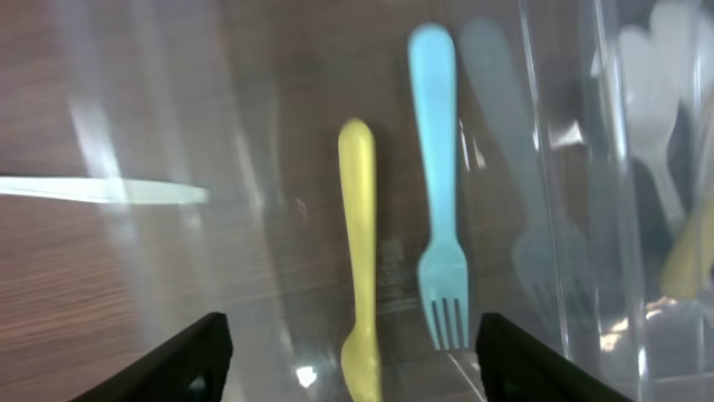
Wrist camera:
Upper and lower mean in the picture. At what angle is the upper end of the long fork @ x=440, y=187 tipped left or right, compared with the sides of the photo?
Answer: 3 deg left
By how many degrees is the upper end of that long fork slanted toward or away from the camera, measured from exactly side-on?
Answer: 8 deg toward
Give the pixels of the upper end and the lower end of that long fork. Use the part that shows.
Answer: x=432, y=23 and x=448, y=349
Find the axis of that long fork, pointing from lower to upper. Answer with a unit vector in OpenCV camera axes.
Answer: x=-0.08, y=-0.99, z=-0.14
